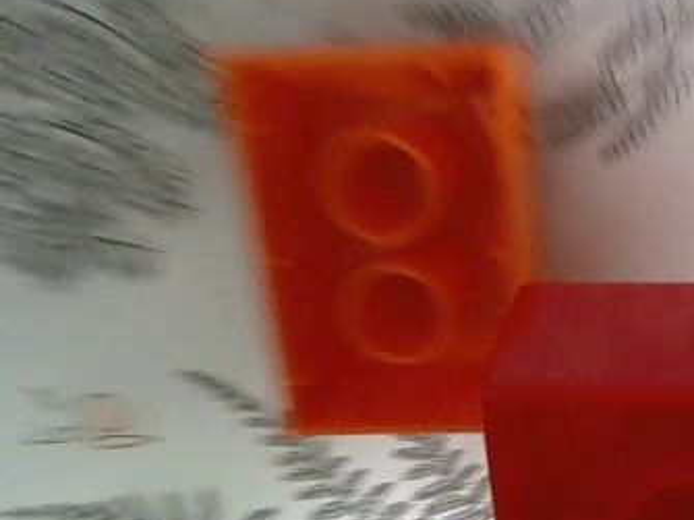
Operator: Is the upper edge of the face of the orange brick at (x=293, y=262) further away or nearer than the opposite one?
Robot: nearer
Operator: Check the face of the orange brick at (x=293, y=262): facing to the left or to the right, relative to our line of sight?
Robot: to the left
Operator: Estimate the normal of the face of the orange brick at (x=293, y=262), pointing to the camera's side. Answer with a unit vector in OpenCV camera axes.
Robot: x=-0.39, y=0.26, z=-0.88
